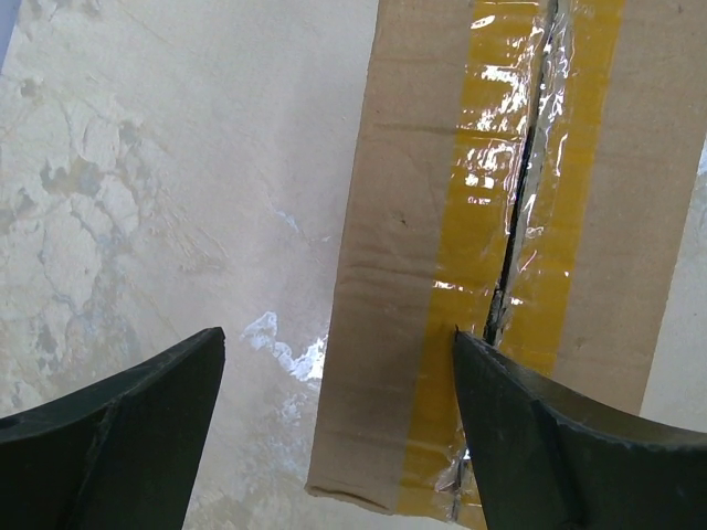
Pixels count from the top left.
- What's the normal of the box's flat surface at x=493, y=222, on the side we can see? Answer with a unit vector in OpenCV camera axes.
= (-0.15, 0.08, -0.99)
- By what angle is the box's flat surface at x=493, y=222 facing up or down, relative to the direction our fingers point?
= 43° up
